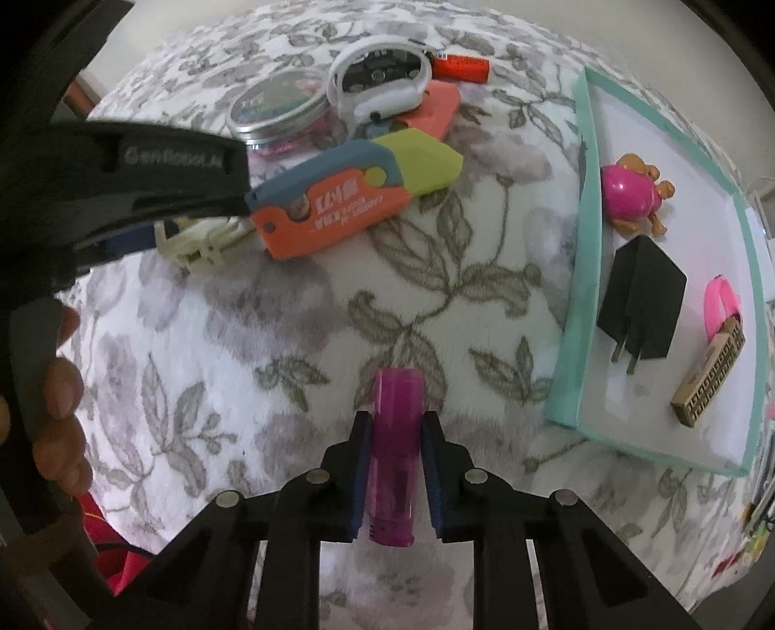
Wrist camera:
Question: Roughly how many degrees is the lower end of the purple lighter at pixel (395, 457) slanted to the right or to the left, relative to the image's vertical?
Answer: To the left by 3 deg

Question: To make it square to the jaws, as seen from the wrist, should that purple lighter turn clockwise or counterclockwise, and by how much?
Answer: Turn it counterclockwise by 3 deg

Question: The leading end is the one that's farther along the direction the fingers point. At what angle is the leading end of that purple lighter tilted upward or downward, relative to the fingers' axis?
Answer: Upward by 64 deg

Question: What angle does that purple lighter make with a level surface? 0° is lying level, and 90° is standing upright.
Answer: 4 deg

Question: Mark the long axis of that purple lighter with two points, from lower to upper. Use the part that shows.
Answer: (390, 546) and (400, 367)

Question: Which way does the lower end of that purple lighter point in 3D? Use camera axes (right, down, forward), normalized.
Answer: x=-0.06, y=0.96, z=-0.29

